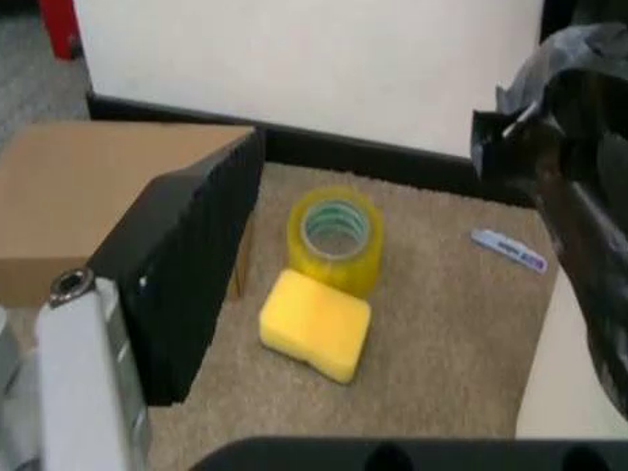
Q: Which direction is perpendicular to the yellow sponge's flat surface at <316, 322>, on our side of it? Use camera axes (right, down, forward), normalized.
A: (0.03, -0.67, -0.74)
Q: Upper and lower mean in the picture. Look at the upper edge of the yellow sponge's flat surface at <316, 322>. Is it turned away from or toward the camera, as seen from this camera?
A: Away
